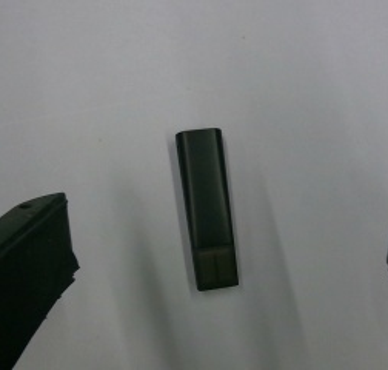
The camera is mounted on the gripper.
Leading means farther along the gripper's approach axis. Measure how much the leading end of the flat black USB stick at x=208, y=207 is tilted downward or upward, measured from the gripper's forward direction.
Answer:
up by 66°
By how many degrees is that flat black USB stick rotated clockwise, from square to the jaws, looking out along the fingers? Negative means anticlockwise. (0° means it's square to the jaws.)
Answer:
-7
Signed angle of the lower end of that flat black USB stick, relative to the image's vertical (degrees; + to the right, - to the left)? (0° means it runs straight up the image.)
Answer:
7
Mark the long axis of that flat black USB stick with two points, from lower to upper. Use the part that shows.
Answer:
x=217, y=288 and x=199, y=129
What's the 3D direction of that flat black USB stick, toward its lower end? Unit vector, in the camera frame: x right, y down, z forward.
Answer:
x=0.11, y=0.99, z=-0.10
